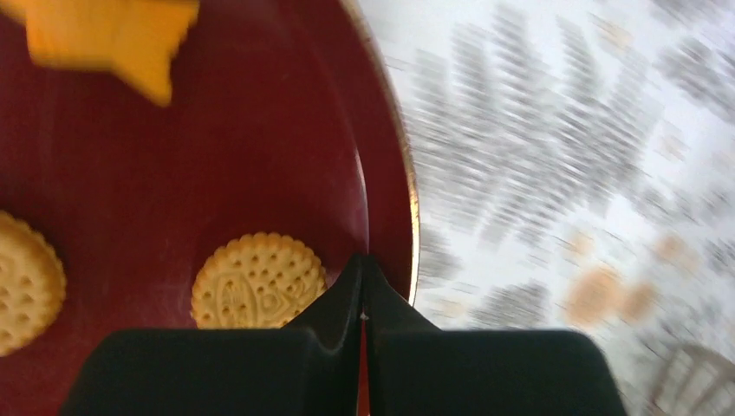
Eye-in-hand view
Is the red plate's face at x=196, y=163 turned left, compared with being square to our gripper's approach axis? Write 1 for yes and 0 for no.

0

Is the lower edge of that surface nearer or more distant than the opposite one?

more distant

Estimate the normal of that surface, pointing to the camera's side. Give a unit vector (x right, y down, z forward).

(0.25, 0.27, -0.93)

